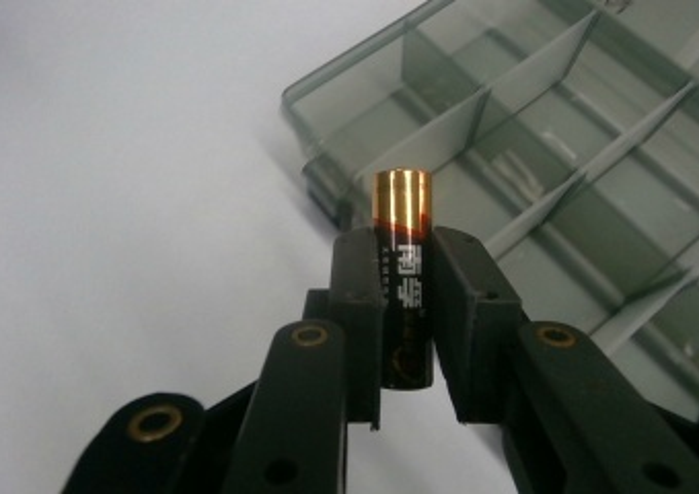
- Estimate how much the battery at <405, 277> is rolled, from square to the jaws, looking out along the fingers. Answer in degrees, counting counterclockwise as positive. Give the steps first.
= Ends: upper <402, 169>; lower <407, 388>
Axis, lower to upper (right, down, forward): [-0.01, -1.00, 0.07]
Fingers: [0.02, -0.31, 0.95]
Result: 1
